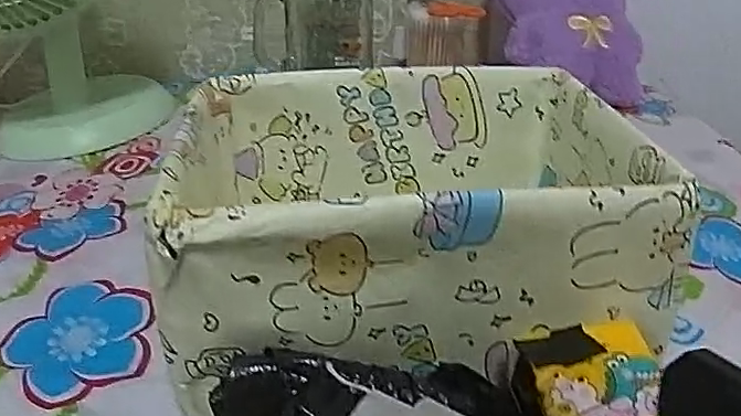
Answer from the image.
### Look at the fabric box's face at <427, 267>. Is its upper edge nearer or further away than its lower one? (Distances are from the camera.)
nearer

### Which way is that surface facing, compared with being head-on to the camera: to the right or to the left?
right

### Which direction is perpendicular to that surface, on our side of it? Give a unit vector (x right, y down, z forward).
(0.13, 0.49, -0.86)

